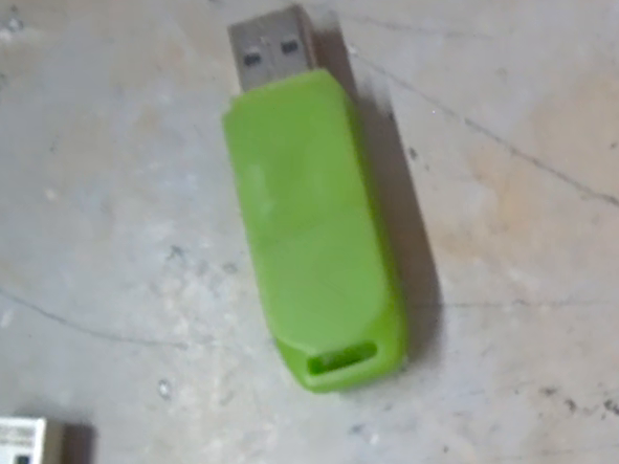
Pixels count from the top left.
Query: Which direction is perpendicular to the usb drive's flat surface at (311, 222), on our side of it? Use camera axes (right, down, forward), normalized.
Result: (-0.40, -0.32, -0.86)
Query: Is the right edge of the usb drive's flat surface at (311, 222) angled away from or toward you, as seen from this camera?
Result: toward
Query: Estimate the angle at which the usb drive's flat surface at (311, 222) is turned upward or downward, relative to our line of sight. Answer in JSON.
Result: {"direction": "up", "degrees": 21}
